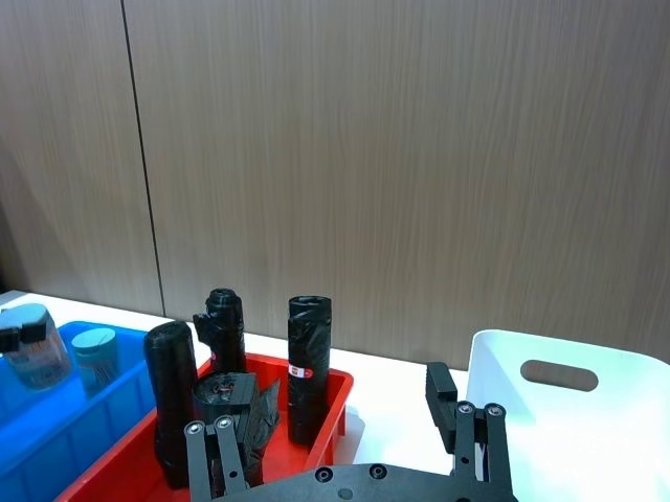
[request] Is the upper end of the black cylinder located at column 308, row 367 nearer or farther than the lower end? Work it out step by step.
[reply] Ends: upper column 311, row 296; lower column 306, row 446
Axis, lower to upper (right, down, forward): (0.04, -0.98, -0.18)
Result: Nearer.
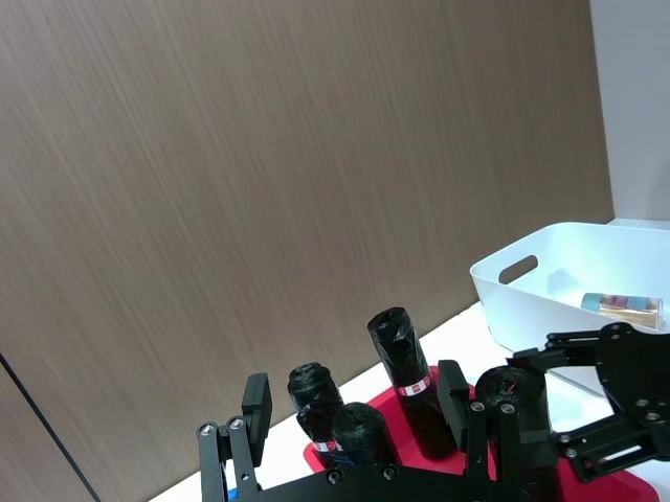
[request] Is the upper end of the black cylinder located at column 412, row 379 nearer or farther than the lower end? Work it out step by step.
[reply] Ends: upper column 385, row 310; lower column 442, row 457
Axis, lower to upper (right, down, forward): (-0.37, -0.92, -0.16)
Result: Nearer.
